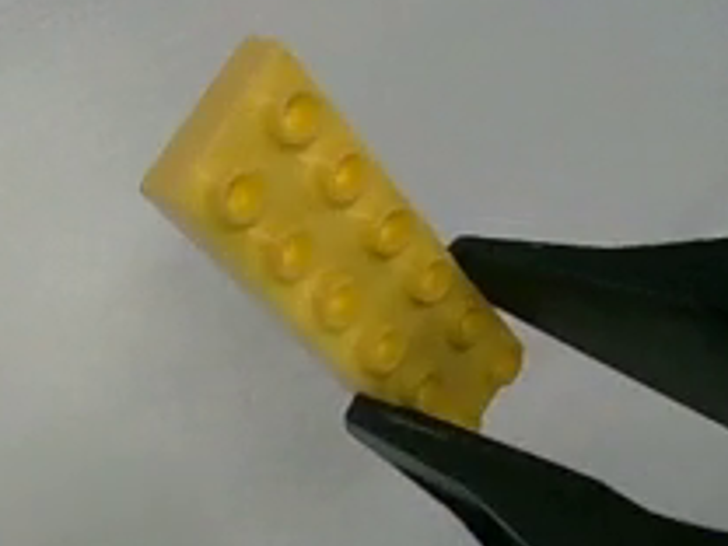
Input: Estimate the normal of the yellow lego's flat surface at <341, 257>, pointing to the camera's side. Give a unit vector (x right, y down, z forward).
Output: x=0.67, y=0.22, z=-0.71
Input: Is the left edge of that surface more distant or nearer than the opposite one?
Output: nearer
